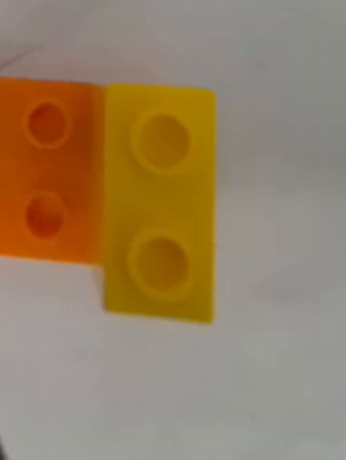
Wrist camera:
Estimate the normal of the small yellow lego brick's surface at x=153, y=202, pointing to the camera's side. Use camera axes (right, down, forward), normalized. (0.17, 0.11, -0.98)
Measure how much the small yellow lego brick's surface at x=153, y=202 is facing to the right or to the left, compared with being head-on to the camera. 9° to the right
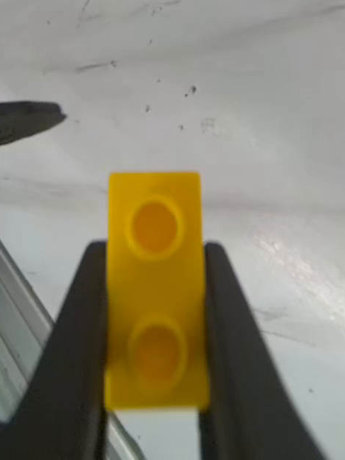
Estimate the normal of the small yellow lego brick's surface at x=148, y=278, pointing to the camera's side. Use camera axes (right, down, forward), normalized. (-0.04, 0.01, -1.00)
